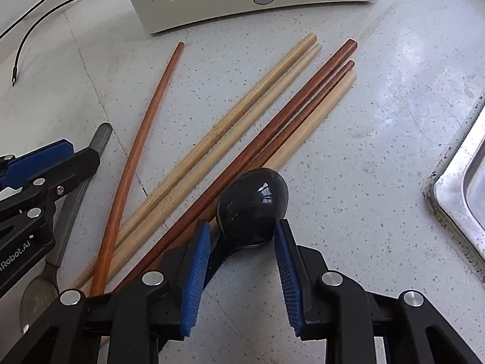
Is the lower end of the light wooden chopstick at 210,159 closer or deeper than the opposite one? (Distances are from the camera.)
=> Closer
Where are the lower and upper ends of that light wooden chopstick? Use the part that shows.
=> 104,276 and 321,46
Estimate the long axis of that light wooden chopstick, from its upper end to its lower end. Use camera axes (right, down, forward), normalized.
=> [-0.65, 0.73, -0.19]
